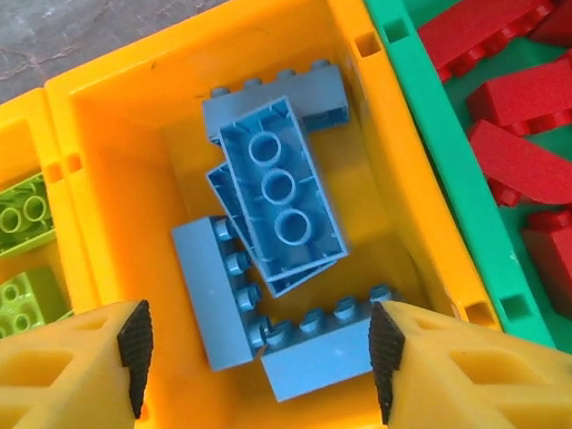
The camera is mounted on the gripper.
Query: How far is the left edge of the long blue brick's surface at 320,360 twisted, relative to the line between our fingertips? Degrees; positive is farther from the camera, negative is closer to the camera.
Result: 14
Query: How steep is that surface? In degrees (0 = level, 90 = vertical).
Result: 2 deg.
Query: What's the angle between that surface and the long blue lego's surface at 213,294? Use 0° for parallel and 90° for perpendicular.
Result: 2 deg.
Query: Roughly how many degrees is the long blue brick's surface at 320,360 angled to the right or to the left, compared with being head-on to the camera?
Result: 6 deg to the left.
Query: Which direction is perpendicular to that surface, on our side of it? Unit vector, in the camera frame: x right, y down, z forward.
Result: [-0.18, -0.02, -0.98]
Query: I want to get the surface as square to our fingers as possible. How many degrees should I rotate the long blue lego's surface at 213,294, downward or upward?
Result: Turn it 33 deg downward.
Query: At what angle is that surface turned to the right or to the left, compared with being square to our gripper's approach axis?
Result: 15 deg to the left.
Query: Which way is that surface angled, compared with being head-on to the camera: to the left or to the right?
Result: To the left.
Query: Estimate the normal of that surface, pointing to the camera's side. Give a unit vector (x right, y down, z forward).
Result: [-0.15, 0.01, -0.99]
